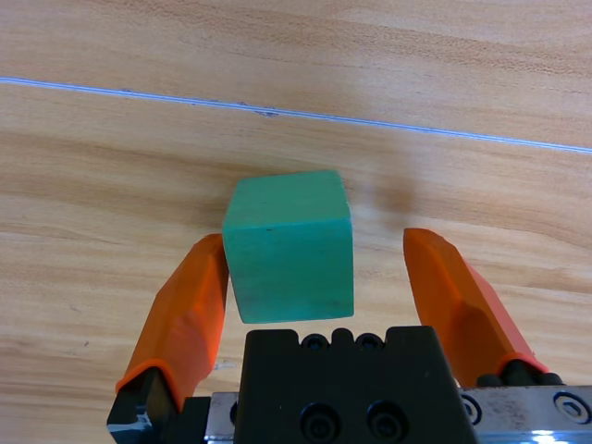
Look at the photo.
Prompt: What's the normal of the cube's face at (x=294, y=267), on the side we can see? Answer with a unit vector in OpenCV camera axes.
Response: x=0.00, y=0.46, z=-0.89

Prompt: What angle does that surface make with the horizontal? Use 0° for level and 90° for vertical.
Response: 2 deg.

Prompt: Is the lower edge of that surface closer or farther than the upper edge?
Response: Farther.

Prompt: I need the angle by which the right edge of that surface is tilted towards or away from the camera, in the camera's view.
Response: 0 deg.

